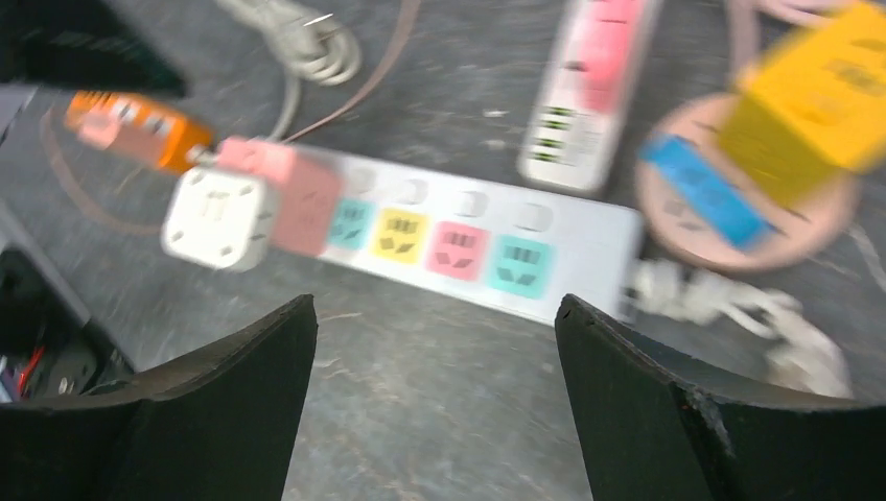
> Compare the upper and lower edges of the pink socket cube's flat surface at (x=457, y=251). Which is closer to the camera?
the lower edge
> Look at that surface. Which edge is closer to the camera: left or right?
the right edge
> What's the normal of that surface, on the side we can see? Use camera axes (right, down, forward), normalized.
x=-0.30, y=-0.20, z=-0.93
